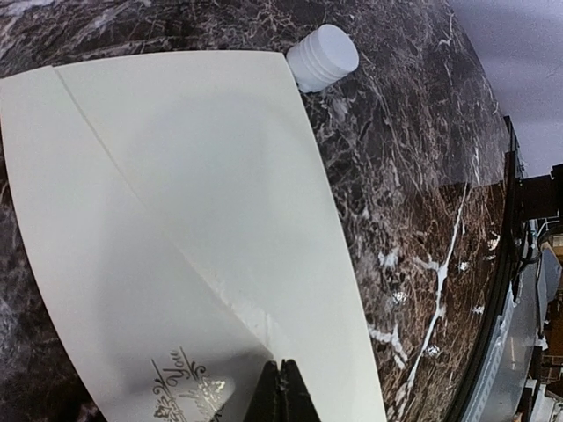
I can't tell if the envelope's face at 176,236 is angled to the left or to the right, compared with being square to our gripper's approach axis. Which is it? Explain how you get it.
Normal (right, down, forward): (0.58, -0.12, -0.81)
Fingers: (-0.02, -0.40, 0.92)
Result: right

